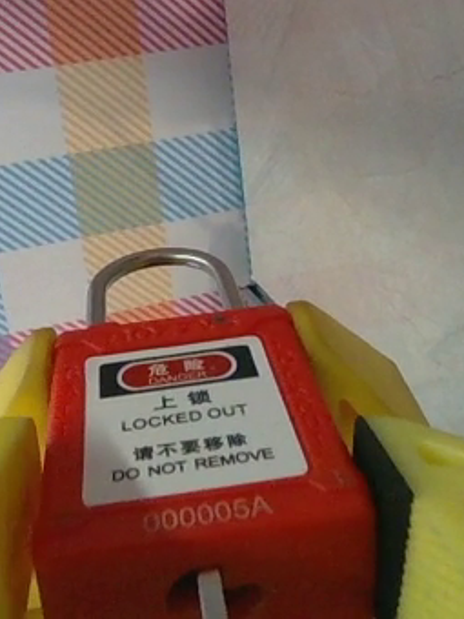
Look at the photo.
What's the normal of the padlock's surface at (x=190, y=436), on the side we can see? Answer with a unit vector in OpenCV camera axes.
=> x=-0.04, y=-0.80, z=-0.60
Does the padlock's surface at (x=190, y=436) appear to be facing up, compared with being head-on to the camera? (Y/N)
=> Y
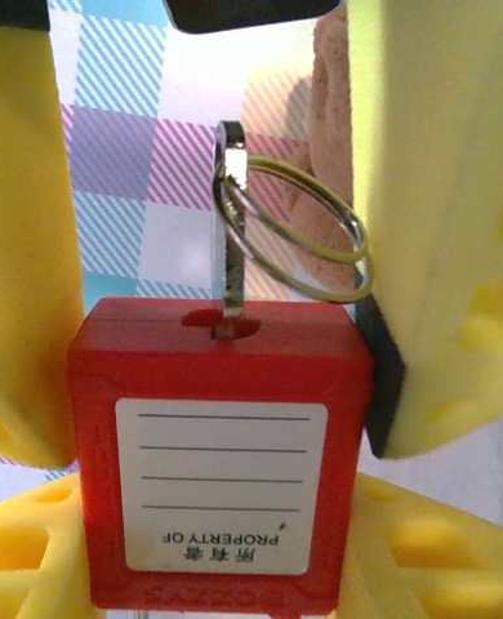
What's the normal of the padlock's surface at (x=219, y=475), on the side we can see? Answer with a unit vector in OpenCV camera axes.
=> x=0.07, y=0.35, z=-0.93
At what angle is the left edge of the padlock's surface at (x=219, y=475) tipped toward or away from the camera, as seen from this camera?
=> 1 deg toward
